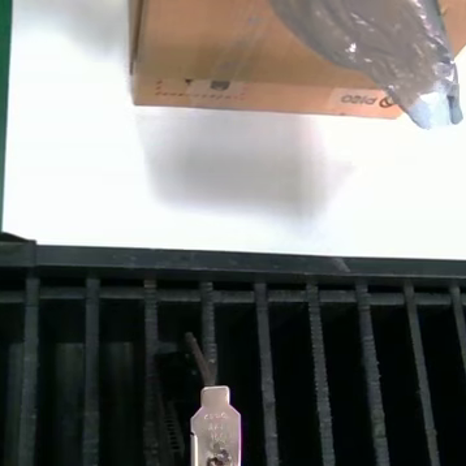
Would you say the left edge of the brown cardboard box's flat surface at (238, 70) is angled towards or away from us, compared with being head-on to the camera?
Towards us.
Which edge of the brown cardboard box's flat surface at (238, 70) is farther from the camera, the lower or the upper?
The lower edge.
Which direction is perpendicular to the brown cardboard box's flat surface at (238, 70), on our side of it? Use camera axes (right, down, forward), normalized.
[0.08, 0.92, -0.39]
